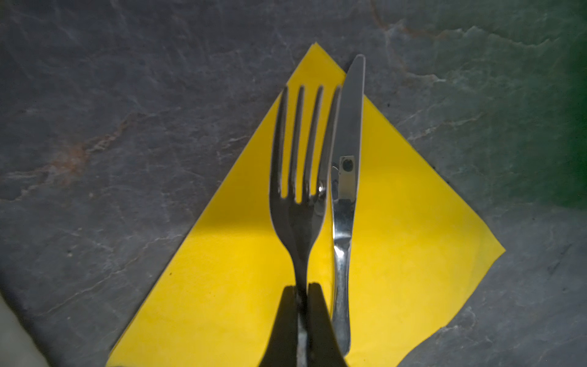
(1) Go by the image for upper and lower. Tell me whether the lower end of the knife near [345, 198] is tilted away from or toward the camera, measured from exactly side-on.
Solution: Away.
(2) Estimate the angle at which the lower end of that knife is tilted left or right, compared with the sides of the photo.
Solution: 3° left.
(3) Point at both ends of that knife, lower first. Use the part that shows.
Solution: [337, 353] and [352, 55]
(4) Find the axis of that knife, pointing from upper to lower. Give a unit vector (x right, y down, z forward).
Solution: x=0.03, y=0.94, z=0.33
